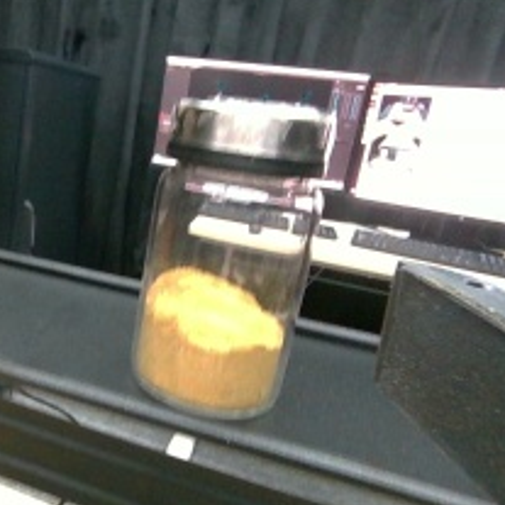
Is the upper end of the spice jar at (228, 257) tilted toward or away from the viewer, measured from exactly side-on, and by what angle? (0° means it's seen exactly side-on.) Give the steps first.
Ends: upper (255, 99); lower (200, 414)
Axis, lower to upper (right, down, forward): (0.17, -0.97, -0.19)
Result: toward the viewer by 13°
